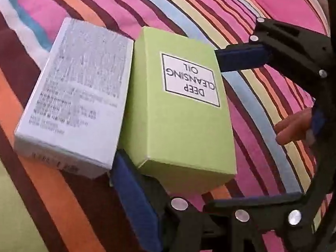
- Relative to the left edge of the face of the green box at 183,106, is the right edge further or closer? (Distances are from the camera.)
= Further.
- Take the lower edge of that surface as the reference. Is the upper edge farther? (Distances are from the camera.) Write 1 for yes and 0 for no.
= 1
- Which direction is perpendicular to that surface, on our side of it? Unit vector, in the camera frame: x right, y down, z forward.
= [0.47, -0.43, -0.77]
